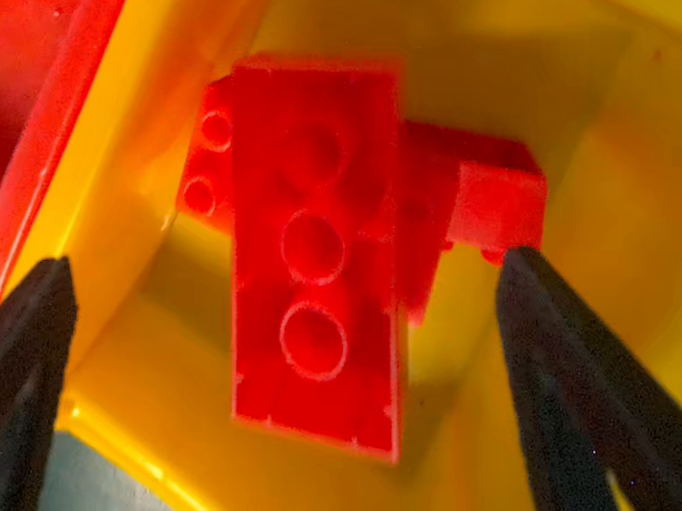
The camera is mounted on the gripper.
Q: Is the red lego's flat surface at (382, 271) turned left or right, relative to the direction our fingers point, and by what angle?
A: 16° left.
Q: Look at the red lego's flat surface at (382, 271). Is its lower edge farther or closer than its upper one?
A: Farther.
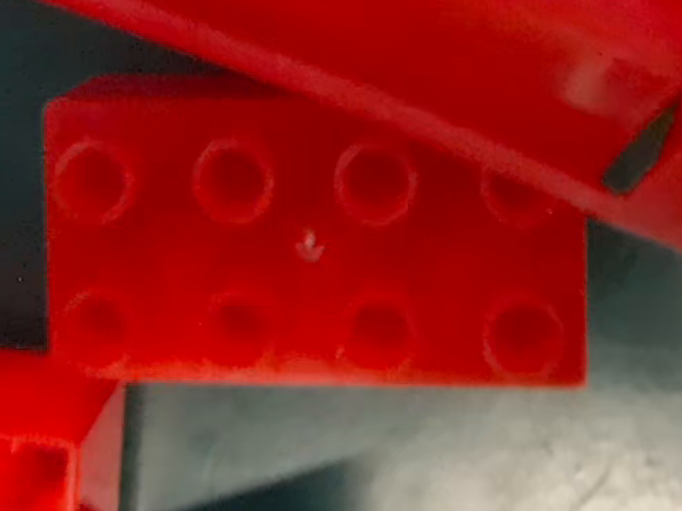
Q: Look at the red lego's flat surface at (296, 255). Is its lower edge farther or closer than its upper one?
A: Farther.
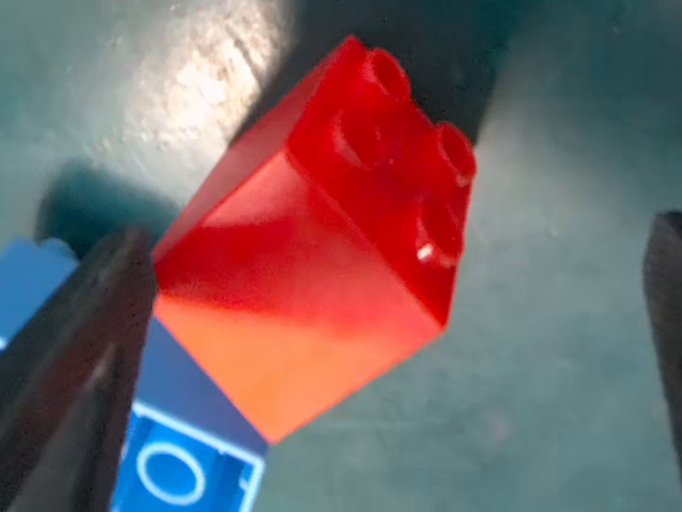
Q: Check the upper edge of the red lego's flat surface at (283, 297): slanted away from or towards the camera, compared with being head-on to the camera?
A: Towards the camera.
